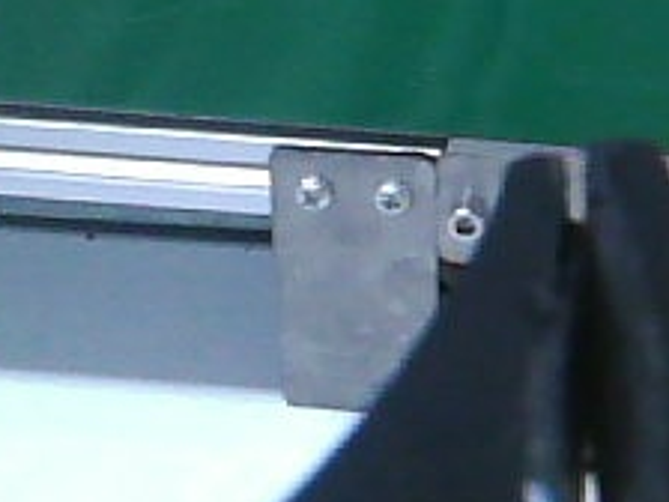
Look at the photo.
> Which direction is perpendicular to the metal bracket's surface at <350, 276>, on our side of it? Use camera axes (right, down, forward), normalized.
[-0.18, 0.66, -0.73]
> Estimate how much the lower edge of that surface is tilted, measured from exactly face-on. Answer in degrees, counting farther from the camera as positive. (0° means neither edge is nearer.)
43
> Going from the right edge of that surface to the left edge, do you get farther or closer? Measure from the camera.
farther
